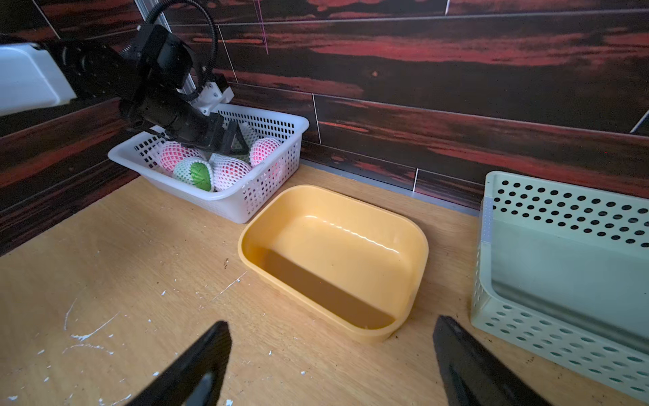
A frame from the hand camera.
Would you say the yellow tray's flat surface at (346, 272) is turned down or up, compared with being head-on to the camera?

up

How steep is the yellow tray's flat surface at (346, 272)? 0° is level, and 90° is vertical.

1 deg

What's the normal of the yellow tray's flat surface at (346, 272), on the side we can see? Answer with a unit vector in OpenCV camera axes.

[-0.11, -0.71, -0.69]

